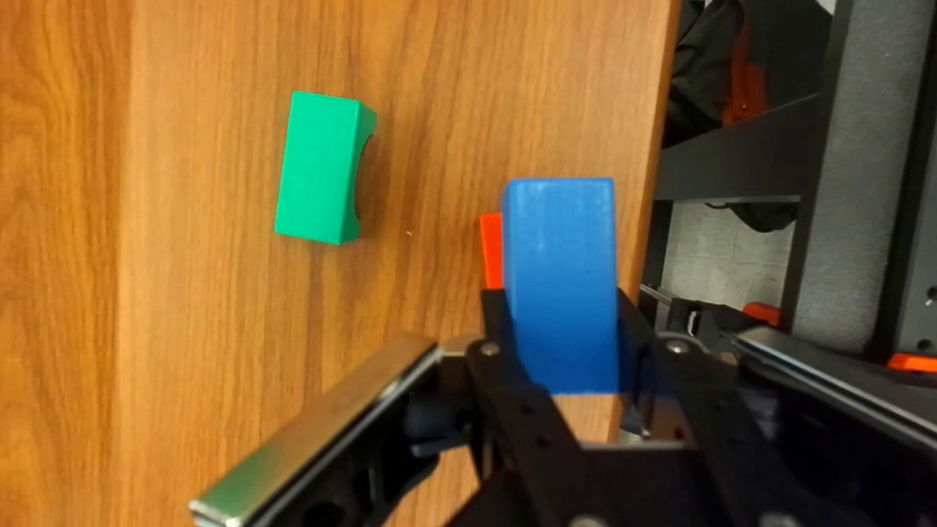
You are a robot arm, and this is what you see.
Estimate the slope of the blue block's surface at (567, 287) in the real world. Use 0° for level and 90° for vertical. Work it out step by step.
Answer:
Normal (right, down, forward): x=0.00, y=-0.04, z=-1.00
Up: x=-0.08, y=0.09, z=-0.99
Result: 9 deg
